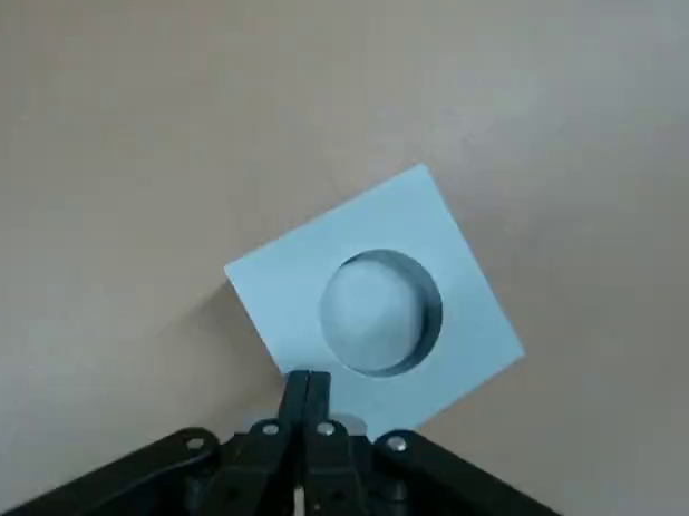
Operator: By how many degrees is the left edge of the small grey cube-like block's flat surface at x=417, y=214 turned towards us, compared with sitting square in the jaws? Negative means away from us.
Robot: 11
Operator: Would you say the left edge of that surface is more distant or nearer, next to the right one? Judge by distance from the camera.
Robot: Nearer
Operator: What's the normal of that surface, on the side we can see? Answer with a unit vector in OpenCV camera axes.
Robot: (0.20, -0.07, -0.98)
